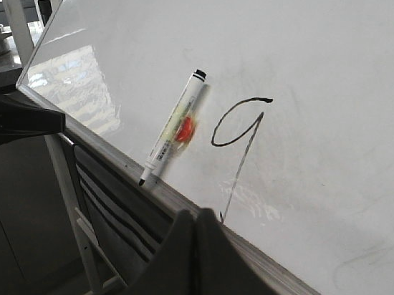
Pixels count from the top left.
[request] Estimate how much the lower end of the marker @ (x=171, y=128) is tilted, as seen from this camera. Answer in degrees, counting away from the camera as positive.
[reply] 0
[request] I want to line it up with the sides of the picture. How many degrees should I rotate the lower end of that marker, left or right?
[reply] Turn it 28° right.
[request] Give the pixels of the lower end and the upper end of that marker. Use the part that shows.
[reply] (x=141, y=185) and (x=202, y=71)
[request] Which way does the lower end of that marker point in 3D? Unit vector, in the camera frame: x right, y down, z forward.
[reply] [-0.47, 0.88, 0.01]
